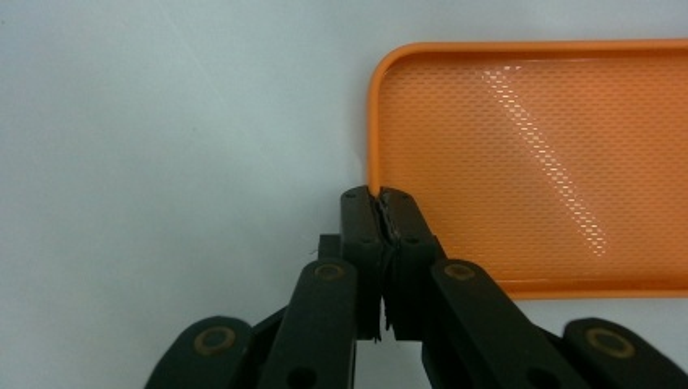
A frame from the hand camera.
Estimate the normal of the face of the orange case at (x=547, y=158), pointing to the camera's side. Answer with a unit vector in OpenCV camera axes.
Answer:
(0.02, 0.14, -0.99)
